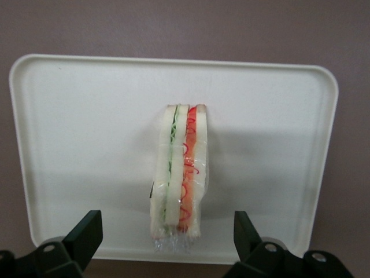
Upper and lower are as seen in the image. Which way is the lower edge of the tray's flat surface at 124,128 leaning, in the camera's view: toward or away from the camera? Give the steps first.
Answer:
Normal (right, down, forward): x=-0.02, y=0.21, z=-0.98
Result: away from the camera
